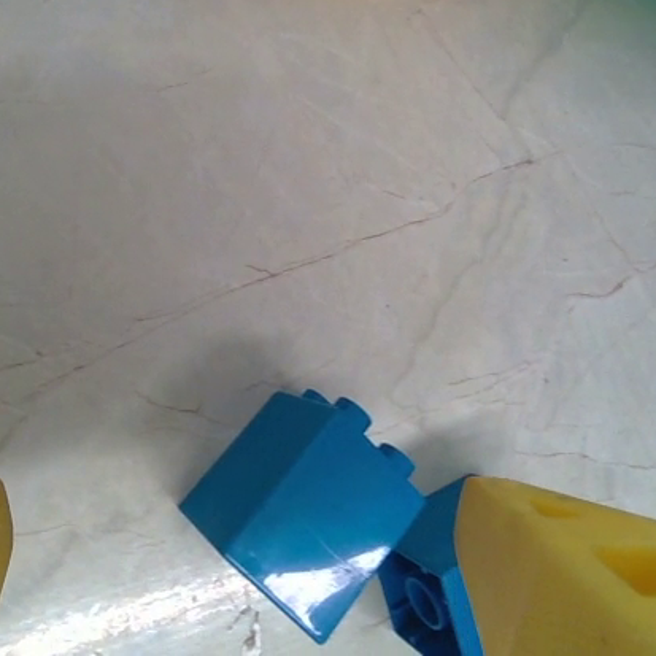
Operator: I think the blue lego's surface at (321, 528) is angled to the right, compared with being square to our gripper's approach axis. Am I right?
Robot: yes
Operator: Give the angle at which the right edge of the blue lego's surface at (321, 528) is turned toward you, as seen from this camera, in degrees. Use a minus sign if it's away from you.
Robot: -27
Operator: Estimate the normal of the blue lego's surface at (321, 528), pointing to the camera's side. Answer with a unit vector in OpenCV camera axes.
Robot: (0.46, -0.01, -0.89)
